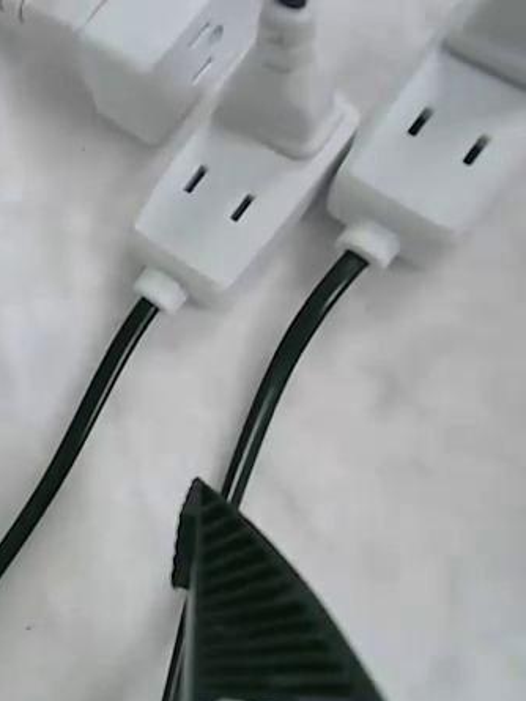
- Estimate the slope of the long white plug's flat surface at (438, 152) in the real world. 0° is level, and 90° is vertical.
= 9°.
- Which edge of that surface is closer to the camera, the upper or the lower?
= Lower.
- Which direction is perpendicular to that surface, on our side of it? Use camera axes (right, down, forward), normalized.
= (-0.04, -0.10, -0.99)
